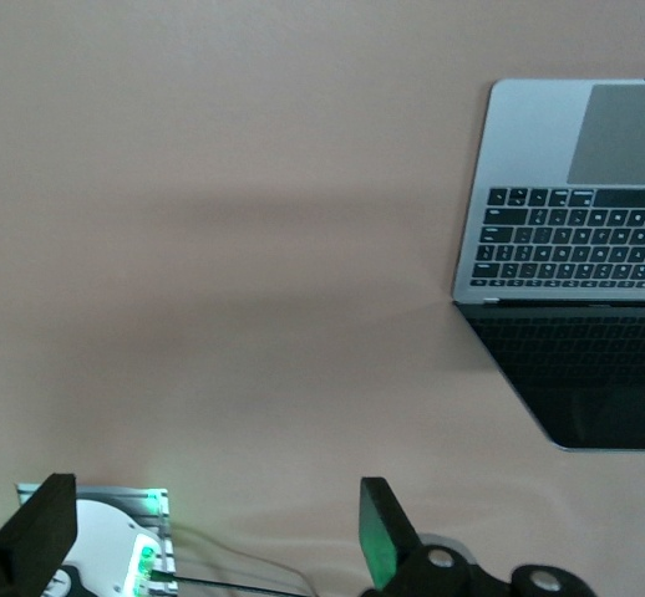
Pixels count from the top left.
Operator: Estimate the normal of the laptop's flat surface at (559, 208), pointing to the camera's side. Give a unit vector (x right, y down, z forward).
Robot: (0.13, 0.42, -0.90)
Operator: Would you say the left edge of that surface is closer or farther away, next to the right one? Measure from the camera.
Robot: Closer
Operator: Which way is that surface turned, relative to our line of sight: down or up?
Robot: Down
